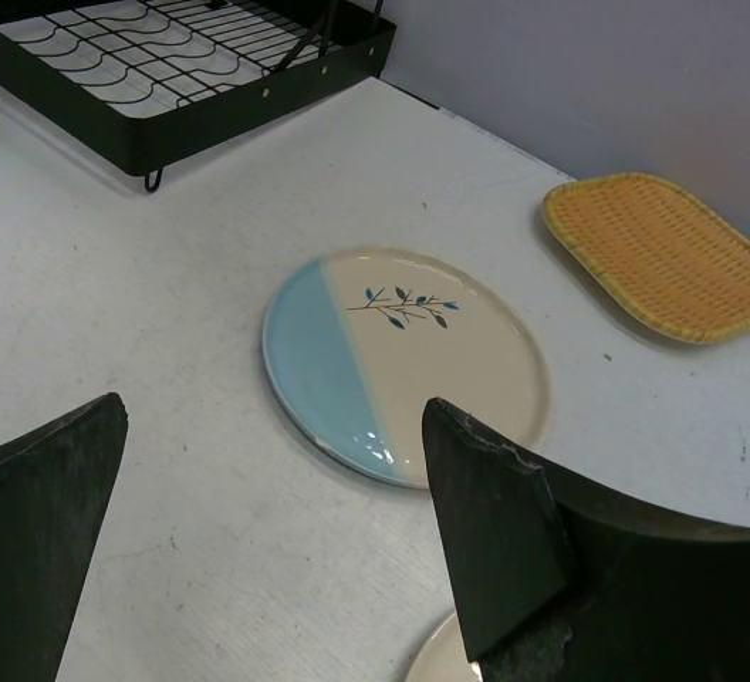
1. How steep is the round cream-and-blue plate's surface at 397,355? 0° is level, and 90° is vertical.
0°
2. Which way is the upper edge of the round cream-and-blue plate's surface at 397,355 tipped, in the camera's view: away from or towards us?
Away
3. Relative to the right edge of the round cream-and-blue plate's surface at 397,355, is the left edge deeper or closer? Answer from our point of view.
Closer
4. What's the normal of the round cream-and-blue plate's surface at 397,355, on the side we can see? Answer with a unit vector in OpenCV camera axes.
(0.27, -0.61, -0.75)
